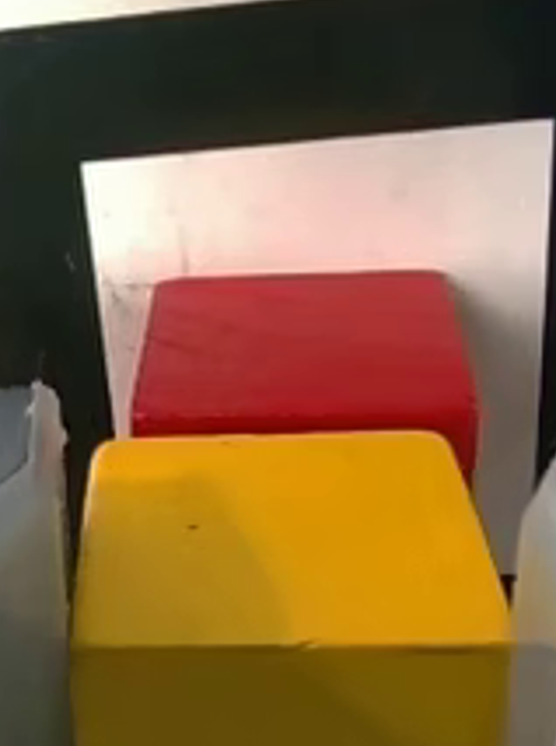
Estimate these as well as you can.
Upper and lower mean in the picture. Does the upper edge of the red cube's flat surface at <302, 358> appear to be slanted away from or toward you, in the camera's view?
Away

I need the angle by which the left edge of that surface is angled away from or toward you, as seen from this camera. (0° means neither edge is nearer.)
1 degree away

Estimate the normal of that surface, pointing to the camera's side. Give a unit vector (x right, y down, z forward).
x=-0.02, y=-0.89, z=-0.46

